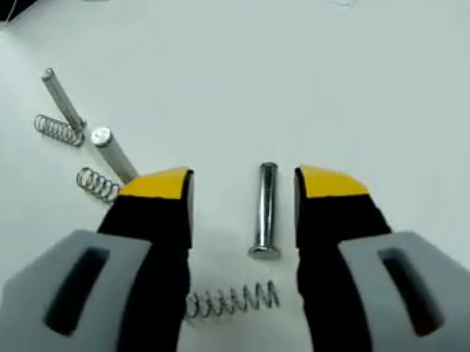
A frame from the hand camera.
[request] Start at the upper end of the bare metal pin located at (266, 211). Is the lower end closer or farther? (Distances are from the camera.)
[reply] Closer
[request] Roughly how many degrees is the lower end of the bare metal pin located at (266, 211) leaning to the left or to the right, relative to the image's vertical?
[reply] Left by 3°
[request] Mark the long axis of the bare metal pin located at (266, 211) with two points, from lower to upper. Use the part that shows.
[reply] (263, 259) and (268, 162)
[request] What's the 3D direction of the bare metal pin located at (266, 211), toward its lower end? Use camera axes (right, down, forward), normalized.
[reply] (-0.12, 0.84, -0.54)
